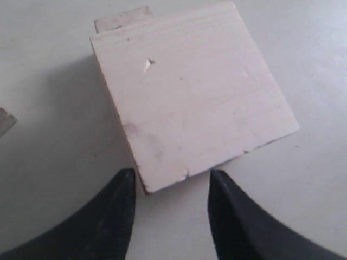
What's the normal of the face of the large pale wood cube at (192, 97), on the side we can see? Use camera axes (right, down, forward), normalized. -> x=0.16, y=-0.24, z=-0.96
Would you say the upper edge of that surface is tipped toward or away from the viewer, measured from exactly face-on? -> away from the viewer
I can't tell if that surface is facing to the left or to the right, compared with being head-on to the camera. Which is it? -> to the right
